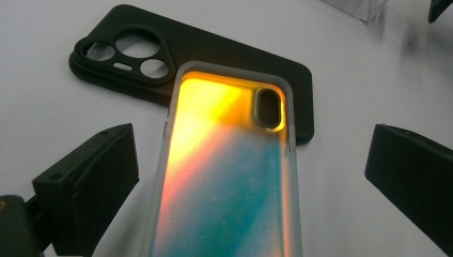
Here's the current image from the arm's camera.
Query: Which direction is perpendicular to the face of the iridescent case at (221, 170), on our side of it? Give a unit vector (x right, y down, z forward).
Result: x=0.21, y=-0.45, z=-0.87
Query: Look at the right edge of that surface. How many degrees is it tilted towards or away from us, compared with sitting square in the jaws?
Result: away by 12 deg
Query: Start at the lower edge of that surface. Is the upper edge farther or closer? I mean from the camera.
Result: farther
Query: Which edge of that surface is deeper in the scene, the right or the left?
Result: right
